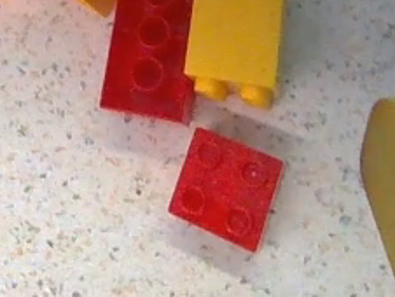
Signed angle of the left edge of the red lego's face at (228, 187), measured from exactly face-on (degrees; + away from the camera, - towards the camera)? 5
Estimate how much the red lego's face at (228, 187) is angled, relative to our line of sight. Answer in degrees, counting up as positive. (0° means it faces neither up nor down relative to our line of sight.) 1
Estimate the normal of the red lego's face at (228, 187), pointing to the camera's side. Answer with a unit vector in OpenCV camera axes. x=-0.12, y=-0.07, z=-0.99
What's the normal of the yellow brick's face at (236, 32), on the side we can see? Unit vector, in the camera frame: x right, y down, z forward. x=-0.16, y=-0.05, z=-0.99
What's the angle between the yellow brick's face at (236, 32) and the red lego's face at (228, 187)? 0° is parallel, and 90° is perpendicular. 3°
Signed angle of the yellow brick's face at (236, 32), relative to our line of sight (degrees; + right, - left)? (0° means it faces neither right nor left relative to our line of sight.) -6
